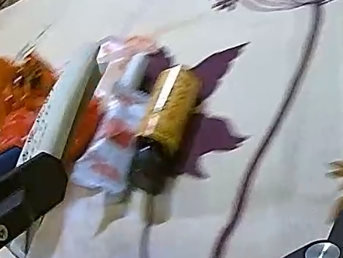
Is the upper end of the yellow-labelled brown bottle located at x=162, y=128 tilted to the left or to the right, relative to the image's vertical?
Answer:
right
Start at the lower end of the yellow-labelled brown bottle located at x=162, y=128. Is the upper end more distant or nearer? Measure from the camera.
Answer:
more distant
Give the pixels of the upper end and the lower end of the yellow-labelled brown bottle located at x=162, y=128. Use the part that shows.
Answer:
x=185, y=67 and x=143, y=191
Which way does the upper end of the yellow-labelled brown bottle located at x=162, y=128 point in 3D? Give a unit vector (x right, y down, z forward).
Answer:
[0.30, -0.81, 0.50]
